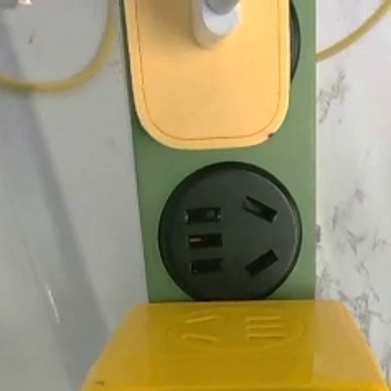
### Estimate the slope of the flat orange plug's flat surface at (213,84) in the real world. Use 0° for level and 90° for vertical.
42°

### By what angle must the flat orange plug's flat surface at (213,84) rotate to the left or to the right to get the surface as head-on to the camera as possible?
Turn it 7° left

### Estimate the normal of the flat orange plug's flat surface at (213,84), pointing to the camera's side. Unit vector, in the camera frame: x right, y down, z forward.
x=0.09, y=0.16, z=-0.98

